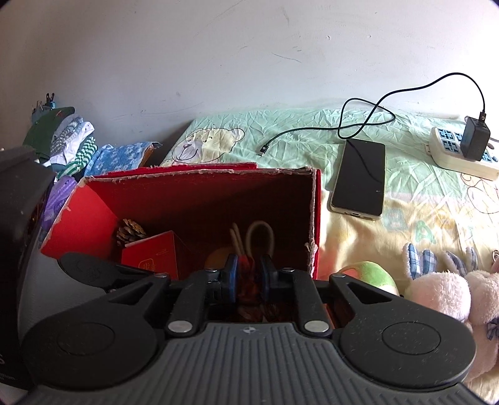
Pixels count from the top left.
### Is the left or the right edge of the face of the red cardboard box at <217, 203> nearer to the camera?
the right edge

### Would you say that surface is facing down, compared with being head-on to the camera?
yes

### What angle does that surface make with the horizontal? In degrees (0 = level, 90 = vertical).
89 degrees

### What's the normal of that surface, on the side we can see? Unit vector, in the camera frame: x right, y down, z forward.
(-0.22, 0.74, -0.63)

